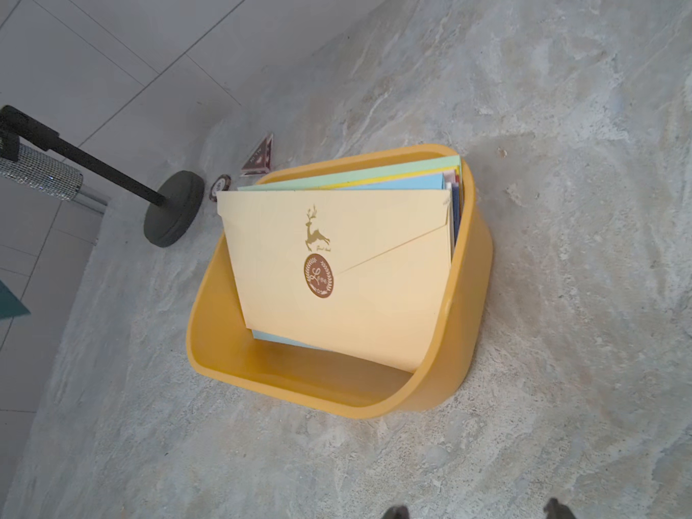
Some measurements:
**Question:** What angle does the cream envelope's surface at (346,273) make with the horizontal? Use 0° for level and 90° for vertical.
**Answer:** 31°

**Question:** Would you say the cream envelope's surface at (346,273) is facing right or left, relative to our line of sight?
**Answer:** left

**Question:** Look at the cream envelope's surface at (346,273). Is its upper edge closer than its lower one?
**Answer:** yes

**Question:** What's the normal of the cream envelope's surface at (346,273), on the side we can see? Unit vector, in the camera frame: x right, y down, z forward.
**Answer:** x=-0.70, y=0.10, z=-0.71

